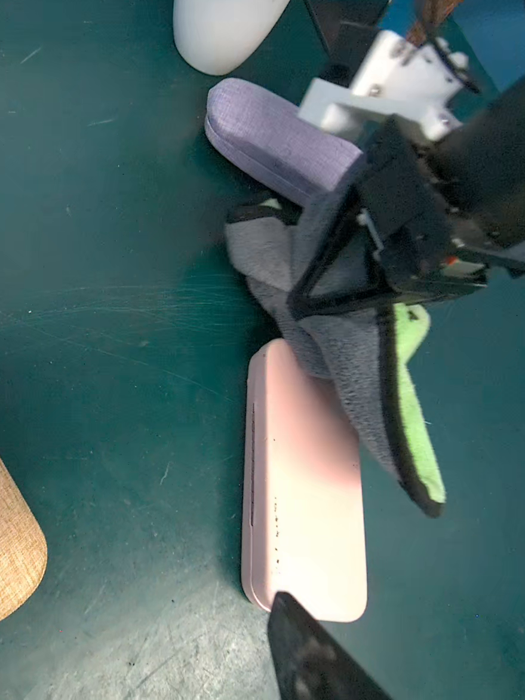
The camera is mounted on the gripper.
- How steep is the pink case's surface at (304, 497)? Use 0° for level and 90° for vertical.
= 1°
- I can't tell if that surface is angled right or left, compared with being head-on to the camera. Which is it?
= right
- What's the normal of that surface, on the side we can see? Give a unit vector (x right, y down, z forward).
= x=0.54, y=-0.25, z=-0.80
